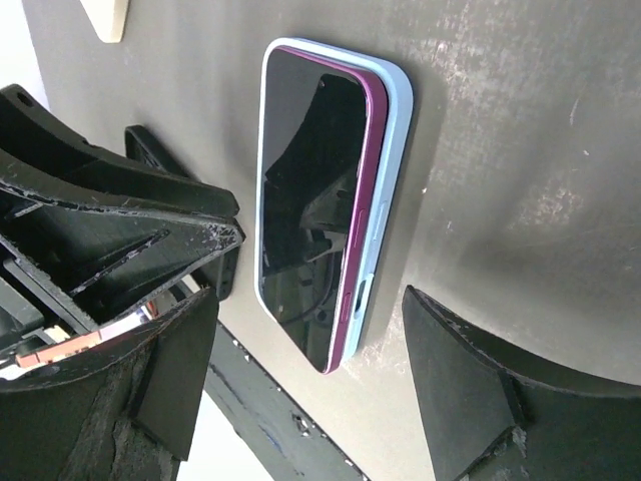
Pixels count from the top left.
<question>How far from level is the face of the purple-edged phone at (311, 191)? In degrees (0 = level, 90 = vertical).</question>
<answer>6 degrees</answer>
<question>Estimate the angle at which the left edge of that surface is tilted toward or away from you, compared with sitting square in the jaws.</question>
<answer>away by 51 degrees</answer>
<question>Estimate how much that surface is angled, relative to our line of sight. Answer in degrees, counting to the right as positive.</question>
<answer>-53</answer>
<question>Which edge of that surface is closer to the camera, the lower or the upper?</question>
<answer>upper</answer>
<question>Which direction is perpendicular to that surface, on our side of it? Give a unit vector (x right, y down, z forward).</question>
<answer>x=-0.77, y=0.26, z=-0.58</answer>
